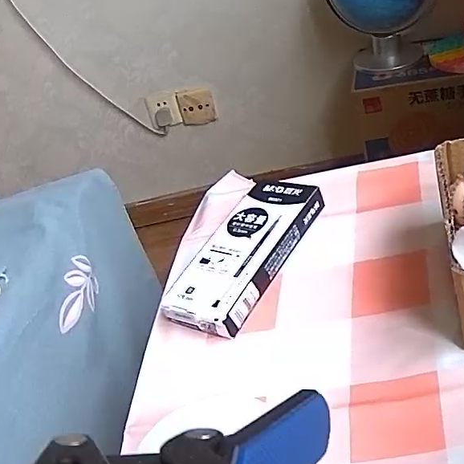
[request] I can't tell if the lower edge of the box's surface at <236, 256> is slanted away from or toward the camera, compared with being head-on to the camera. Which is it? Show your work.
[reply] Normal (right, down, forward): x=-0.32, y=-0.75, z=-0.57
Result: Toward.
